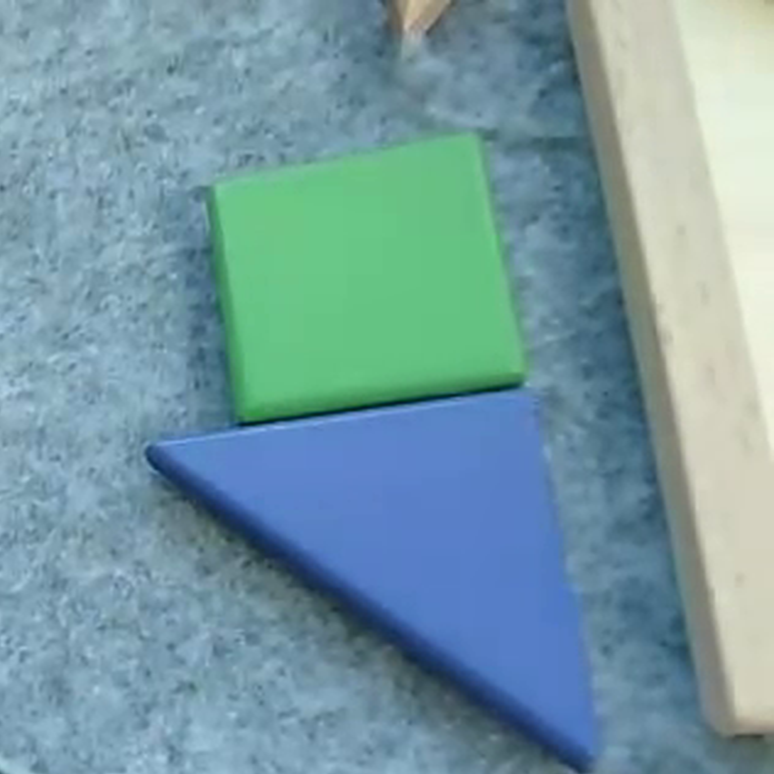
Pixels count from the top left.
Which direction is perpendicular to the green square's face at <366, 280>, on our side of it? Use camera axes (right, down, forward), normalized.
x=0.06, y=-0.36, z=-0.93
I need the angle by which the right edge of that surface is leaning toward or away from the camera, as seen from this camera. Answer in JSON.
{"direction": "away", "degrees": 2}
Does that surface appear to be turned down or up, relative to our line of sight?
up
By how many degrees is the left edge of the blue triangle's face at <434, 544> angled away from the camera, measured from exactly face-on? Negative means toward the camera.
-6
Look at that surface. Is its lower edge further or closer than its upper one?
closer
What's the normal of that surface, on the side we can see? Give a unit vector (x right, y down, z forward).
x=0.06, y=-0.35, z=-0.93
